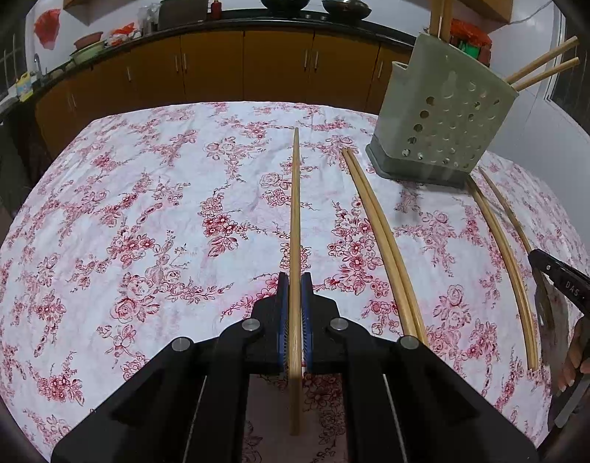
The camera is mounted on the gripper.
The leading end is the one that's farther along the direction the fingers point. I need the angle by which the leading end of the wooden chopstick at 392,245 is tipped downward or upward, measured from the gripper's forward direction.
37 deg upward

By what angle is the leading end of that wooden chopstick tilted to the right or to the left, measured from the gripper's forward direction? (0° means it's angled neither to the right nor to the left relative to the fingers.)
8 deg to the left

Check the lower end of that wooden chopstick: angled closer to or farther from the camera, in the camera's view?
closer to the camera

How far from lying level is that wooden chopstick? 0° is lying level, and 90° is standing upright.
0 deg

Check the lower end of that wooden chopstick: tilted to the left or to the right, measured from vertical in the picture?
to the right

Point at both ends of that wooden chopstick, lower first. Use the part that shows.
425,347 and 348,147

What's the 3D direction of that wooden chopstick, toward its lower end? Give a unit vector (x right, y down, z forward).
x=0.12, y=0.81, z=-0.58

